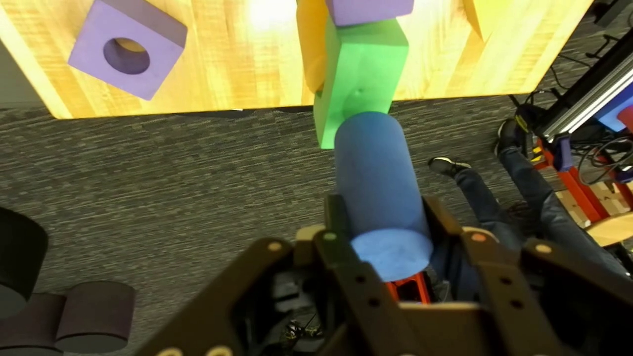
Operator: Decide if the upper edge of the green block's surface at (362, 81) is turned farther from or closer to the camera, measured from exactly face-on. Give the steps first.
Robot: Normal (right, down, forward): x=0.12, y=0.80, z=-0.59
Result: Closer to the camera.
